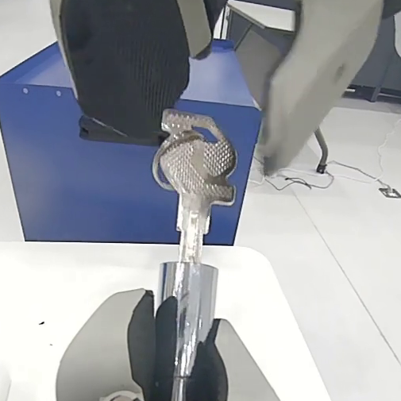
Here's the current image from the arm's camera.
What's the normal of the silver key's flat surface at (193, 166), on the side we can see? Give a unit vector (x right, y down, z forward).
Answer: x=-0.21, y=-0.15, z=-0.97
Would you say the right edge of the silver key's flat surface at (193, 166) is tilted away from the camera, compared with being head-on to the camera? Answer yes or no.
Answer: No
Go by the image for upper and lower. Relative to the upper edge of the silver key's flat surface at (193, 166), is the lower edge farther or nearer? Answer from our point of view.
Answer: Nearer
